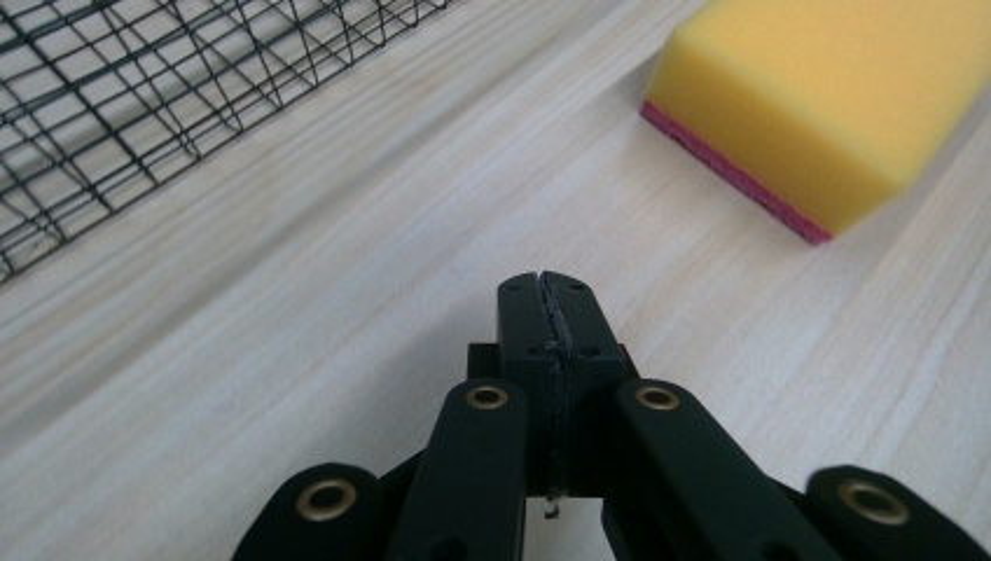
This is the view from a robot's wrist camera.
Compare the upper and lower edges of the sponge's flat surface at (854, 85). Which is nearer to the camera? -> lower
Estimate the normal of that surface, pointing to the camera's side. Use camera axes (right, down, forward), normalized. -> (0.05, -0.42, -0.91)
